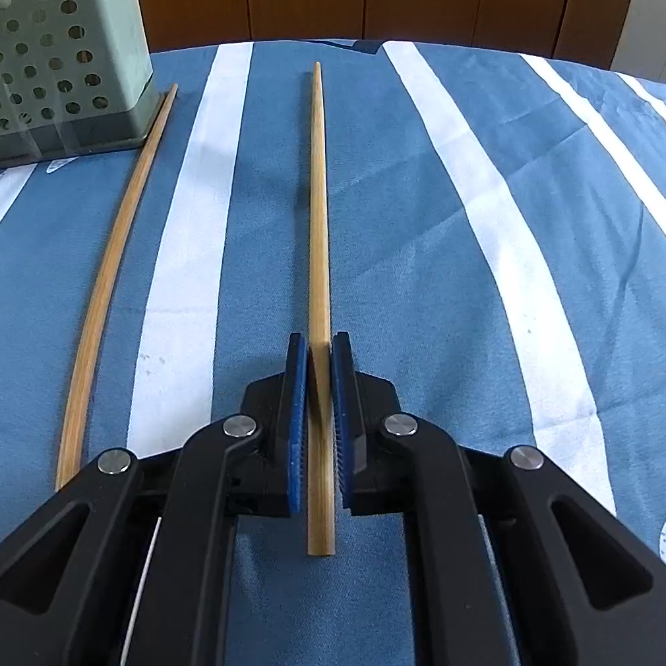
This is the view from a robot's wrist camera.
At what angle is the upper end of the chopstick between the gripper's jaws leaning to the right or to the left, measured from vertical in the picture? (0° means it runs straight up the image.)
1 degree left
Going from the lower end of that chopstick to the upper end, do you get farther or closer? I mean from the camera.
farther
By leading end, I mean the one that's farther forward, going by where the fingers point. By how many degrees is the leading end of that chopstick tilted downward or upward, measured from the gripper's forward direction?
35 degrees up
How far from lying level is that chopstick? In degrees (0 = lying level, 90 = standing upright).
0 degrees
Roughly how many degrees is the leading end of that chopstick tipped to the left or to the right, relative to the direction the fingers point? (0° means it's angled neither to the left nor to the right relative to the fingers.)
1 degree left
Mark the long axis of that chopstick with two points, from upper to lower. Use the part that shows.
(x=316, y=62) and (x=322, y=555)
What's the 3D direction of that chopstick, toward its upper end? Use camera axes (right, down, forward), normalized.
[-0.03, -0.89, 0.46]
